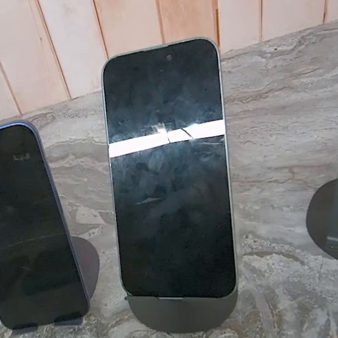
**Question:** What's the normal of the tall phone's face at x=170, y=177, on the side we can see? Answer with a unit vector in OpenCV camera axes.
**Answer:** x=-0.08, y=0.03, z=-1.00

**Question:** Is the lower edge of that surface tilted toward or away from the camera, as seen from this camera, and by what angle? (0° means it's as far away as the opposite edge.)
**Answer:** 3° away

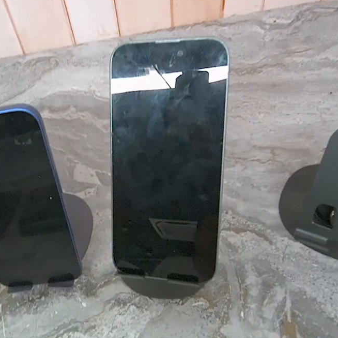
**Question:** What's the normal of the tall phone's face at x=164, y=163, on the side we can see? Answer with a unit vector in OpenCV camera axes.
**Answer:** x=-0.05, y=0.22, z=-0.97

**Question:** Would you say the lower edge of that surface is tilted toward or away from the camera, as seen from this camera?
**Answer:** Away

